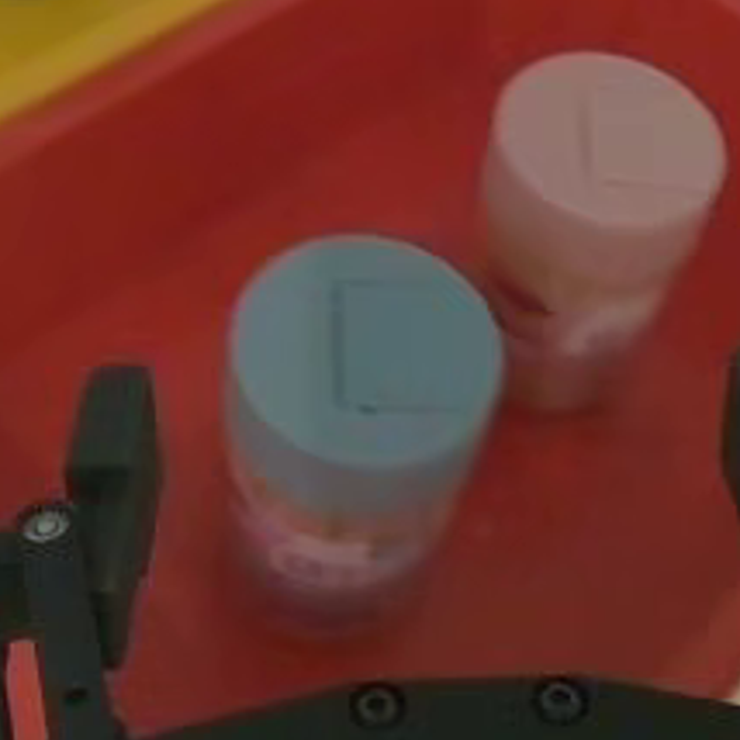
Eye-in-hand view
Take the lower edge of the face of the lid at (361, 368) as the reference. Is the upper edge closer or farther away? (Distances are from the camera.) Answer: farther away
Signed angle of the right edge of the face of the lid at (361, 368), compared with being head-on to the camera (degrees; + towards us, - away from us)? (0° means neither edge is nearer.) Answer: -6
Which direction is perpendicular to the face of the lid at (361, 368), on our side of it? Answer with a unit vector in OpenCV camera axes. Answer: [0.10, -0.45, -0.89]
